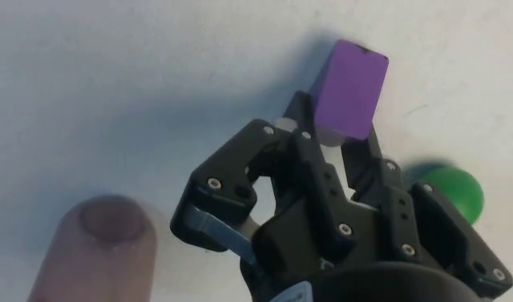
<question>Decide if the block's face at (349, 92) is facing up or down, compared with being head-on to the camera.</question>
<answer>Up</answer>
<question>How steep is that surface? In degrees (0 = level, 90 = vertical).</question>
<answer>58°</answer>
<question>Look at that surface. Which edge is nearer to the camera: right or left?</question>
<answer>Left</answer>
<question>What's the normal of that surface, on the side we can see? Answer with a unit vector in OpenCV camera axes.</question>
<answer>(0.08, -0.33, -0.94)</answer>
